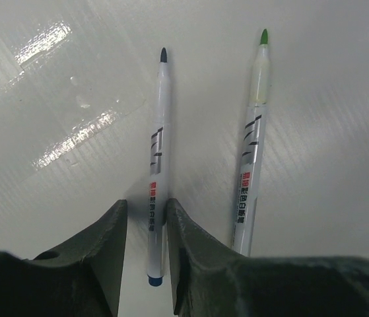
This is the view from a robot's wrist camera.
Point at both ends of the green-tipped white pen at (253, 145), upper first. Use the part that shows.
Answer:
(265, 29) and (240, 254)
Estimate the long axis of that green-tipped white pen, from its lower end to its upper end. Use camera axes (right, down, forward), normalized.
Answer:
[0.05, -0.97, -0.22]
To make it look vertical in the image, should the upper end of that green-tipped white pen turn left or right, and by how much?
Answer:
Turn it left by 6°.
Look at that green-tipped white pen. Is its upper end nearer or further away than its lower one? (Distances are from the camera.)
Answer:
Nearer.
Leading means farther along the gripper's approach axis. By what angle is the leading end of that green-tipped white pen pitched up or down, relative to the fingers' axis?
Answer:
Up by 56°.
